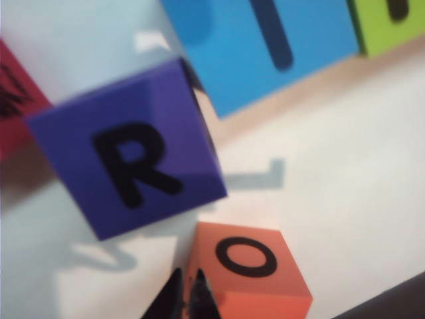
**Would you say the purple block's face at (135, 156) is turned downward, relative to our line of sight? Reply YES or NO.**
YES

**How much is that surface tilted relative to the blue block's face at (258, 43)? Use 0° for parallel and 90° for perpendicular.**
2 degrees.

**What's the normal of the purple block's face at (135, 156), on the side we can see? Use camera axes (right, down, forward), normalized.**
[0.10, 0.37, -0.93]

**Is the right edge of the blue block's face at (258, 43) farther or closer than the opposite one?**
Farther.

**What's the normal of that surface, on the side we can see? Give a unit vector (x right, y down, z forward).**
[0.09, 0.34, -0.94]

